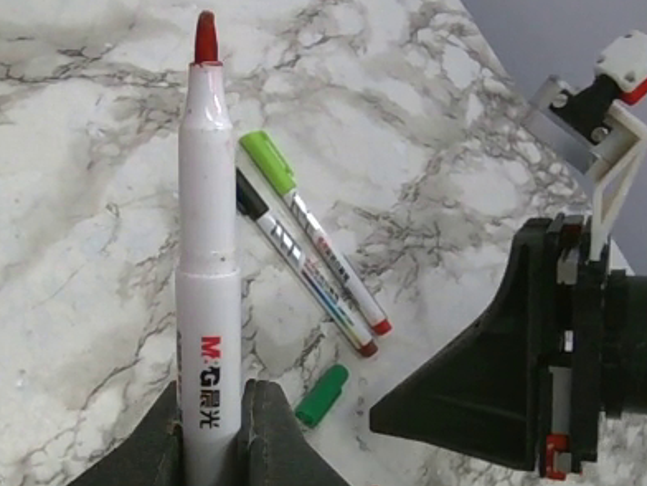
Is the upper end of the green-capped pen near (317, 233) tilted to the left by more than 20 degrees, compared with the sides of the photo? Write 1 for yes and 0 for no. 1
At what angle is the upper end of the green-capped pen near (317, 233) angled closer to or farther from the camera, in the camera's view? Farther by 2 degrees.
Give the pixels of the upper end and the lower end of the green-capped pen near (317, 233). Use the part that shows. (248, 132) and (385, 333)
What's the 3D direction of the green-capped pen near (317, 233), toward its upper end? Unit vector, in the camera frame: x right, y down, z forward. (-0.57, -0.82, 0.02)
